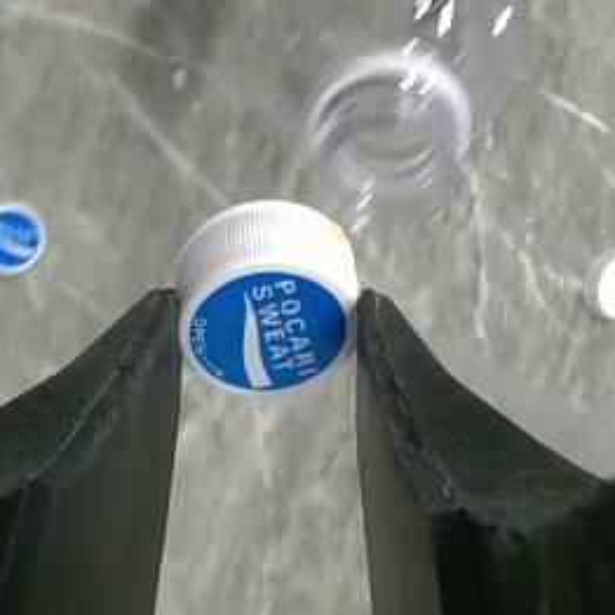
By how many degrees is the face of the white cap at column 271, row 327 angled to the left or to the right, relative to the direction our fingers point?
5 deg to the right.
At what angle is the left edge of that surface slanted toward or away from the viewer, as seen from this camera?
4 deg toward the viewer.
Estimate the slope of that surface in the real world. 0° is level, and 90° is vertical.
31 deg.
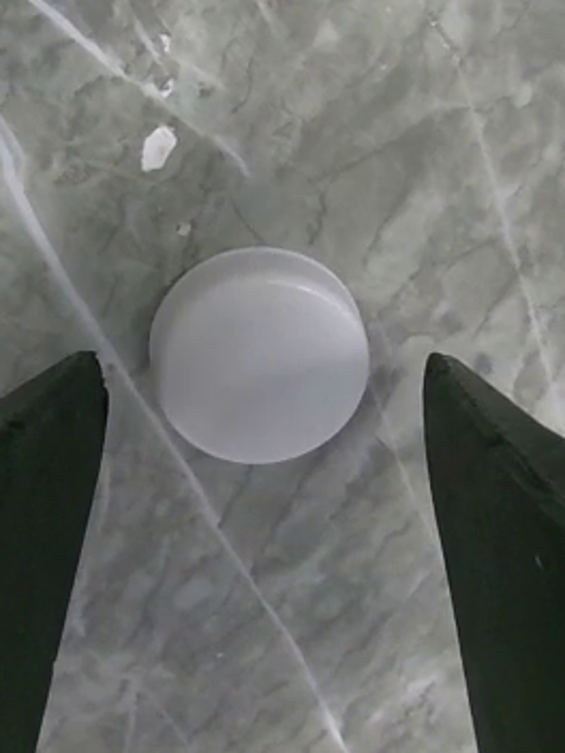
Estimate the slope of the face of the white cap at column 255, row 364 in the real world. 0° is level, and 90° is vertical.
8 deg.
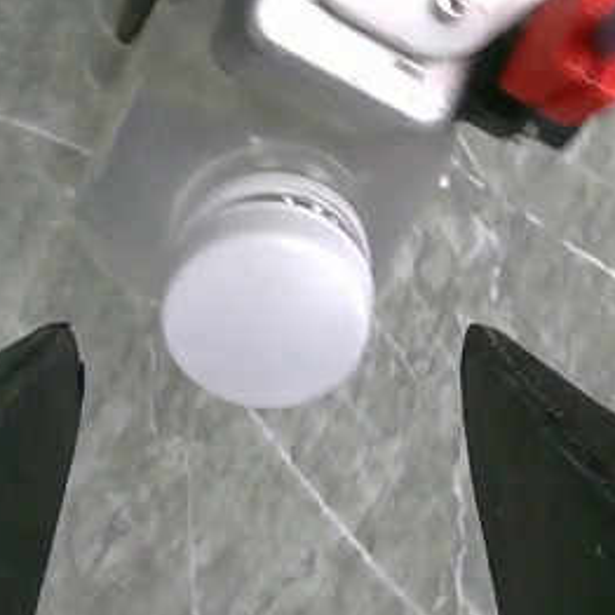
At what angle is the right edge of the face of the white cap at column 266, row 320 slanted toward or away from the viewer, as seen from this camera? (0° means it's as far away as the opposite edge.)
1 deg away from the viewer.
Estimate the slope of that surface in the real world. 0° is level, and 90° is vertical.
19 deg.
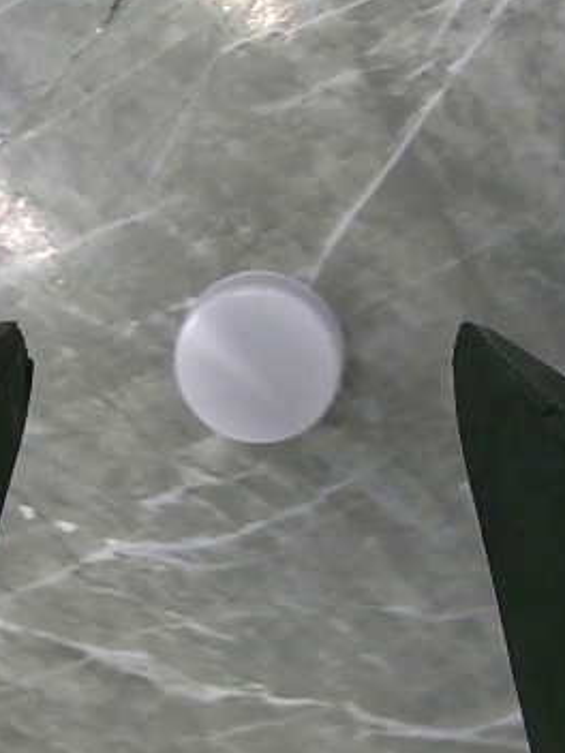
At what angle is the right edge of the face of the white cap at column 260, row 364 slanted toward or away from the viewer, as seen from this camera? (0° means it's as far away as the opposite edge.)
11 deg toward the viewer.
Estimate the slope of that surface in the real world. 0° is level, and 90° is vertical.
4 deg.
